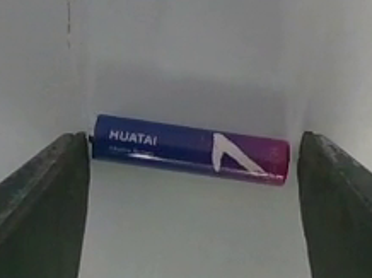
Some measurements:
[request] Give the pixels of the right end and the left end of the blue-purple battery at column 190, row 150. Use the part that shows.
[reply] column 289, row 163 and column 92, row 136
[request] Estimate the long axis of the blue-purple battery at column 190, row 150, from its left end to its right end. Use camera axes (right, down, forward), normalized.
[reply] (0.99, 0.14, -0.04)
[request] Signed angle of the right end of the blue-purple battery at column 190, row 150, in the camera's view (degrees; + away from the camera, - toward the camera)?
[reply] -2
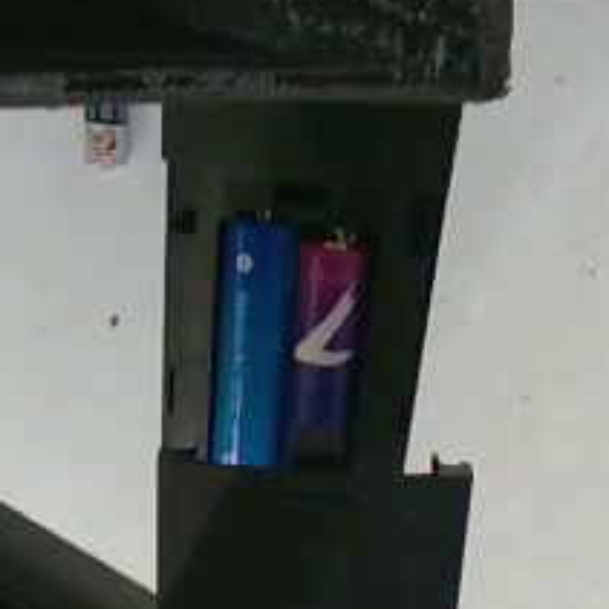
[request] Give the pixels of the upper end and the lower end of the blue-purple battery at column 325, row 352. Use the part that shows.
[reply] column 334, row 237 and column 315, row 463
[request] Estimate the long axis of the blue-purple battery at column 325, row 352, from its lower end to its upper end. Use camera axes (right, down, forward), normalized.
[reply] (0.08, -0.99, -0.10)
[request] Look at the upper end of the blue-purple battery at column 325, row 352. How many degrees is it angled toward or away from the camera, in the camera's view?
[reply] Toward by 8°
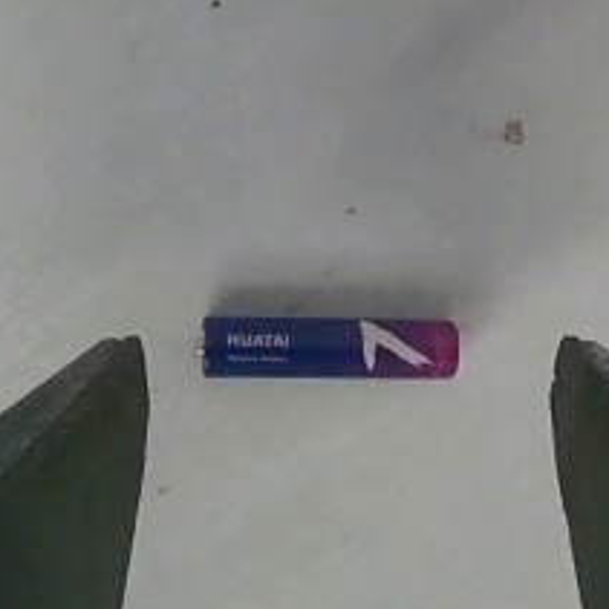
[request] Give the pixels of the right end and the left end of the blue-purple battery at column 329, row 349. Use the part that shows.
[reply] column 457, row 351 and column 200, row 347
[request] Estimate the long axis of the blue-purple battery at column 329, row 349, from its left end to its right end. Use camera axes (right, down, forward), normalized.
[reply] (0.99, 0.02, 0.13)
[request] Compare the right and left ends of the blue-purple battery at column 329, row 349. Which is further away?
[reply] Right
